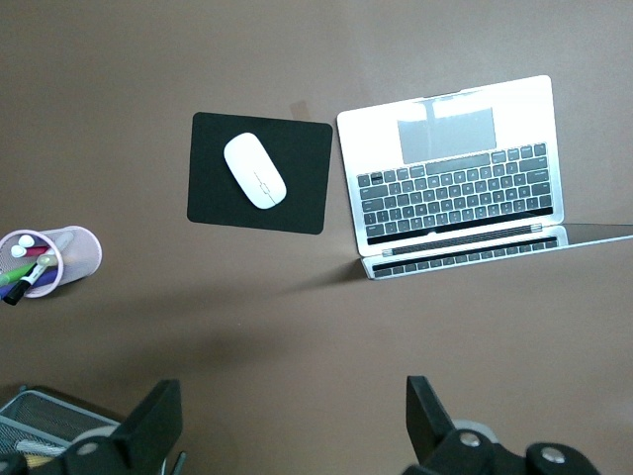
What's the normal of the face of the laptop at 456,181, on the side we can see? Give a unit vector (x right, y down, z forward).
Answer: (-0.04, 0.11, -0.99)
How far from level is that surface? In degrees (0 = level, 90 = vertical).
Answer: 1 degree
